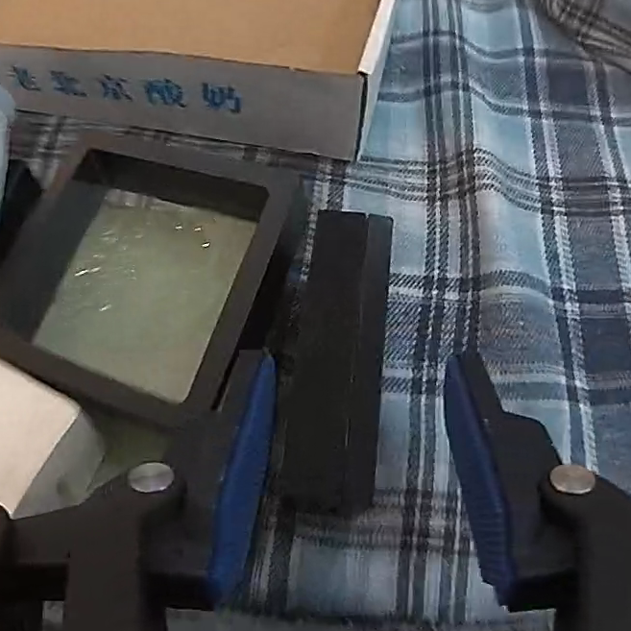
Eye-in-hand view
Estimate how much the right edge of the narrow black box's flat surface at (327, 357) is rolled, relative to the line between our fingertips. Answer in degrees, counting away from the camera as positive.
-1
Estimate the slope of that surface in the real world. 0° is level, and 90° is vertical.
3 degrees
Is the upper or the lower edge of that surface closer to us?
the lower edge
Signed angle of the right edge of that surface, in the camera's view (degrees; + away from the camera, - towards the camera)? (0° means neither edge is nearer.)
-3
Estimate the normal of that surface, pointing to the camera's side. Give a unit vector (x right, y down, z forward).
(-0.07, -0.41, -0.91)
